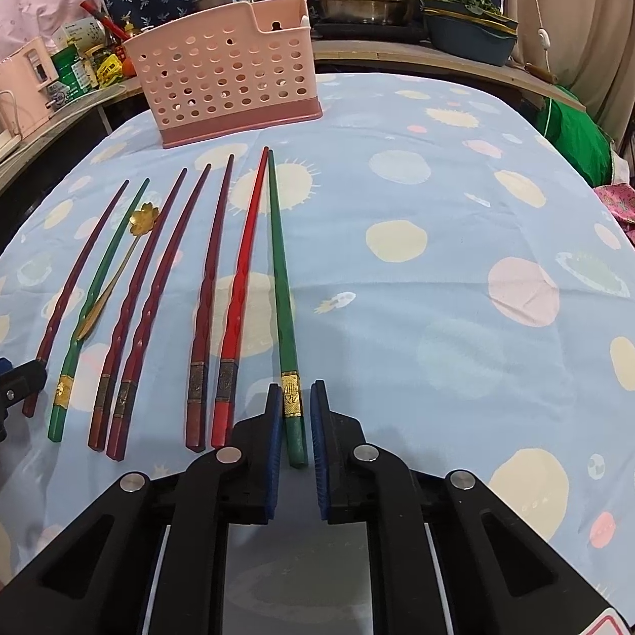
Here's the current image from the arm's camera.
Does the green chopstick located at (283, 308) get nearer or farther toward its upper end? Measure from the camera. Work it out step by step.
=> Ends: upper (270, 149); lower (299, 467)
Axis, lower to upper (right, down, forward): (-0.13, -0.82, 0.55)
Result: farther
